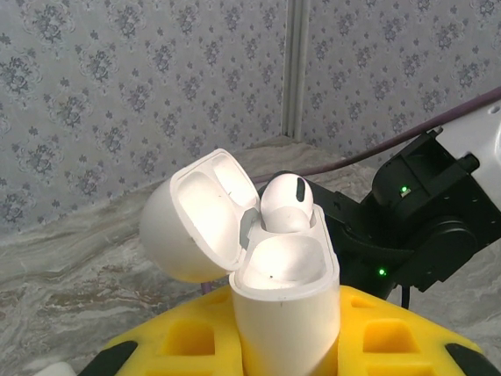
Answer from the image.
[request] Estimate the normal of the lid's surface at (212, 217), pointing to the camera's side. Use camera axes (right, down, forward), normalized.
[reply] (0.83, -0.51, -0.24)
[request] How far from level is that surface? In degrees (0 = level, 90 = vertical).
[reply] 56°.
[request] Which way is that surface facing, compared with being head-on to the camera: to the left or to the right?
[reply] Right.
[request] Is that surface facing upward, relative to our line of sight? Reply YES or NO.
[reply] YES
